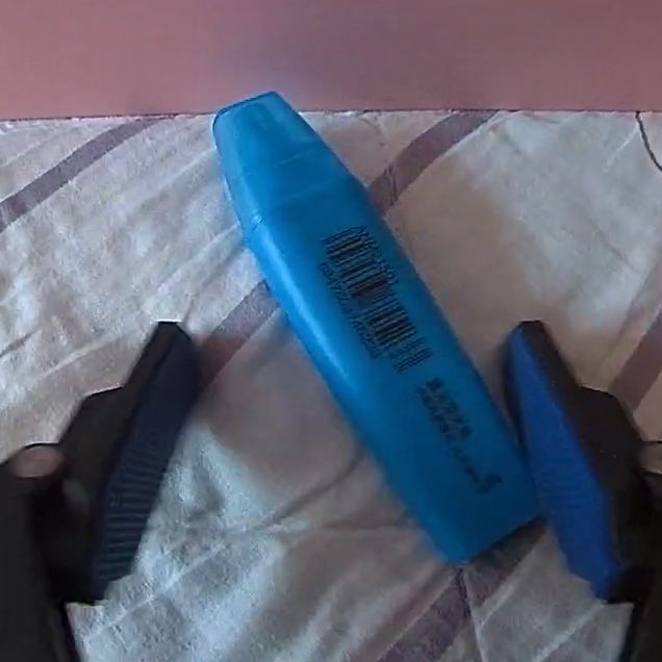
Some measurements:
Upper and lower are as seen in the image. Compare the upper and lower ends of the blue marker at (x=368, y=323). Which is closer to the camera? the lower end
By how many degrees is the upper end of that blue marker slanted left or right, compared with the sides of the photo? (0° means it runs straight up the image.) left by 30°
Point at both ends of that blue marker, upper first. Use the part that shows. (x=241, y=100) and (x=500, y=541)
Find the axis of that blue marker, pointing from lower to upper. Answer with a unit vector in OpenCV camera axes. [-0.47, -0.84, 0.26]
